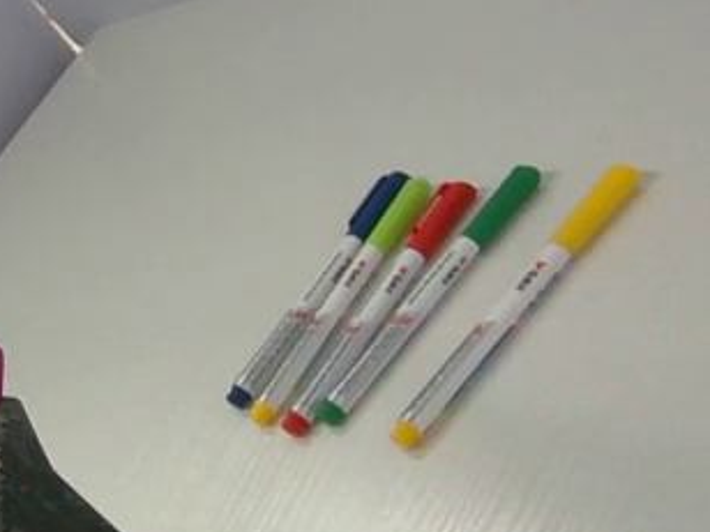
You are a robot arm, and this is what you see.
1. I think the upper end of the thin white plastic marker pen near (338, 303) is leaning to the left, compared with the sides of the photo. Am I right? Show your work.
Ends: upper (423, 178); lower (257, 422)
Result: Nope
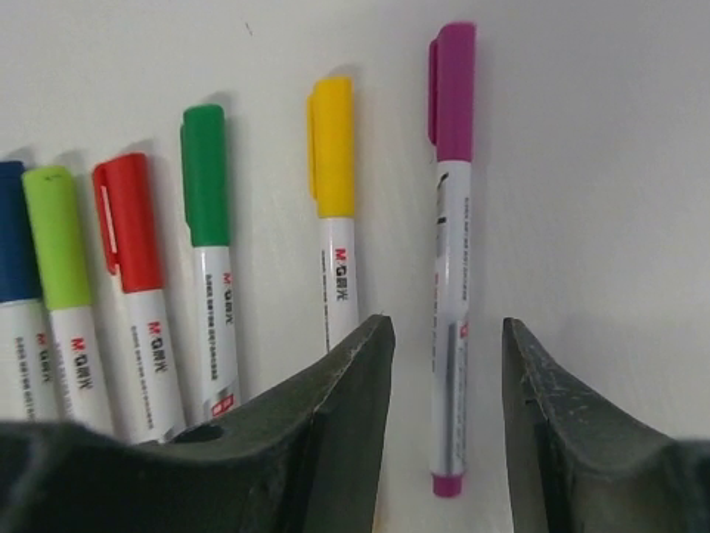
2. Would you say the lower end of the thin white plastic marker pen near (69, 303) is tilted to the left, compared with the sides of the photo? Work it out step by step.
Ends: lower (93, 439); upper (45, 166)
Result: Nope
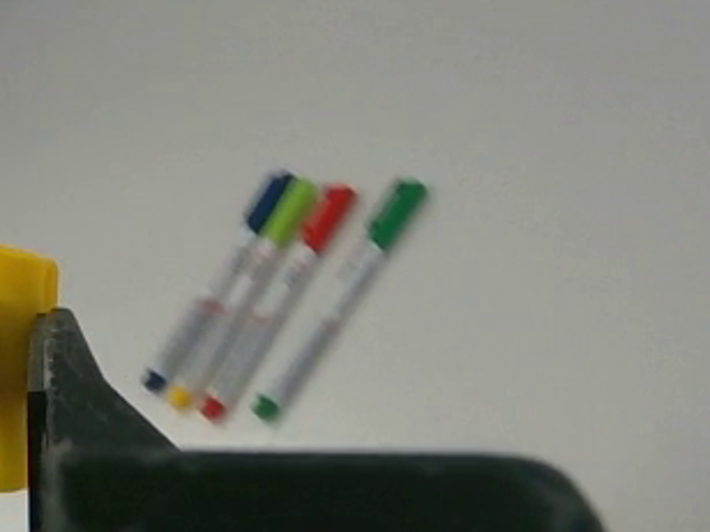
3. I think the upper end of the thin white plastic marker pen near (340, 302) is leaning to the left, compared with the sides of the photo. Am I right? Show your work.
Ends: upper (416, 180); lower (266, 421)
Result: Nope
